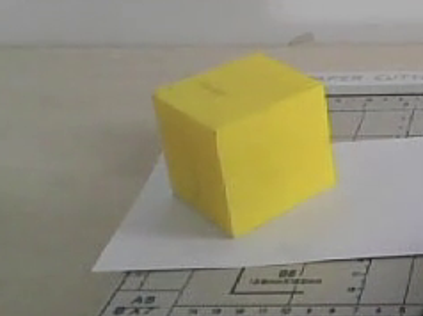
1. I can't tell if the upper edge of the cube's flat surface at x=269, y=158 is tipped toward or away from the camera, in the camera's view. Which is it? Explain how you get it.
Normal (right, down, forward): x=0.52, y=0.37, z=-0.77
Result: toward
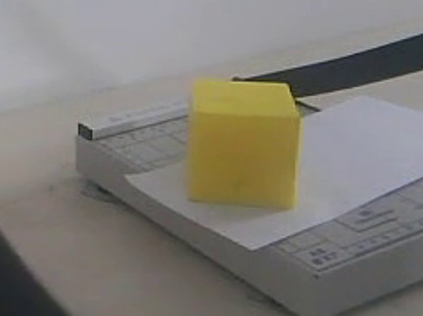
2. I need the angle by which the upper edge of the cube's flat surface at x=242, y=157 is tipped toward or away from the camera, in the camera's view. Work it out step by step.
Normal (right, down, forward): x=-0.09, y=0.43, z=-0.90
Result: 26° toward
